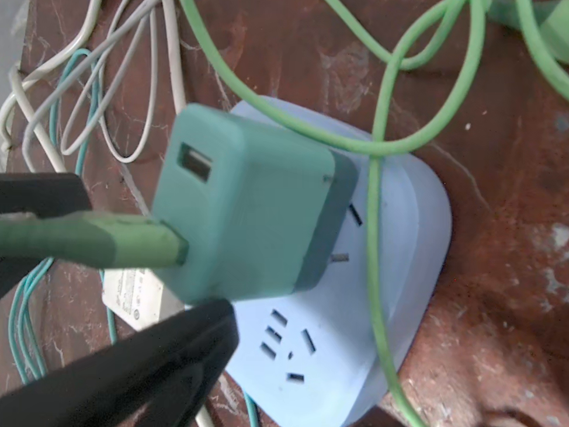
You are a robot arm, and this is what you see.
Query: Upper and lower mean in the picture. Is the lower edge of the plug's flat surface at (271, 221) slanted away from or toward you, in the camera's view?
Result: away from me
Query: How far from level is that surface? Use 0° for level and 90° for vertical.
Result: 88°
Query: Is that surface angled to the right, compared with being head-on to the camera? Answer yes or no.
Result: yes
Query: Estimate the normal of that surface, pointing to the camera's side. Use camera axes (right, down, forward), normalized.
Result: [0.63, 0.41, -0.66]
